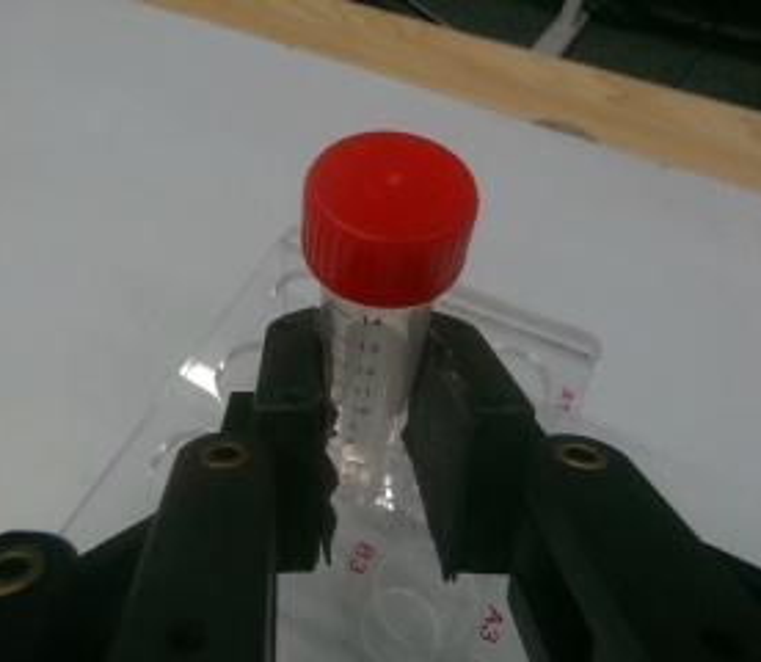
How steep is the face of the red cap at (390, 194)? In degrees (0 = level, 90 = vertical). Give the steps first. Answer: Normal (right, down, forward): (0.11, -0.54, -0.83)
Up: (0.08, -0.58, -0.81)
Result: 3°
